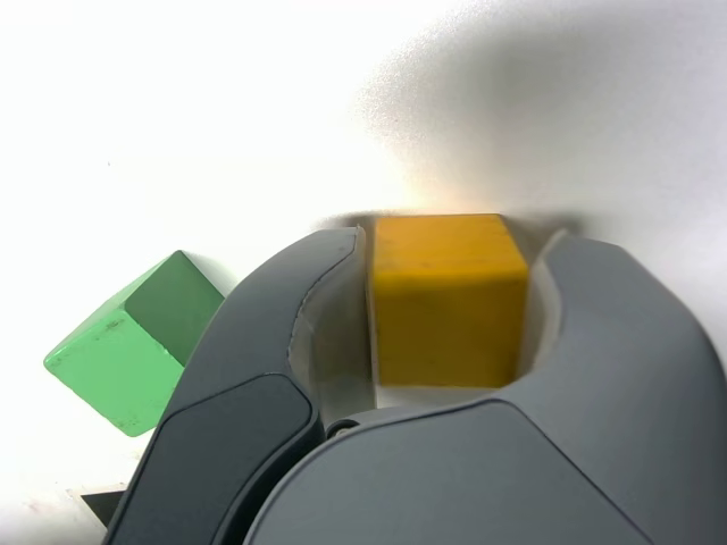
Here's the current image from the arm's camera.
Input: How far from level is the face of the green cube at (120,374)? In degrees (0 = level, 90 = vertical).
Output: 1 degree
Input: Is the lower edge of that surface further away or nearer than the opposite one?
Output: further away
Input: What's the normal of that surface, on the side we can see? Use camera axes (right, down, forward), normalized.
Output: x=-0.07, y=0.45, z=-0.89
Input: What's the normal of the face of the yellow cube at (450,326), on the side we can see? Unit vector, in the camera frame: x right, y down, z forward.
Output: x=-0.11, y=0.39, z=-0.91
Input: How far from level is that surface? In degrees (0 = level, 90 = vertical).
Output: 5 degrees
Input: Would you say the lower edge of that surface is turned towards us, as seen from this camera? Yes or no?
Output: no
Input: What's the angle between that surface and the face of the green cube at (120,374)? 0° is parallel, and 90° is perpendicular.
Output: 4 degrees
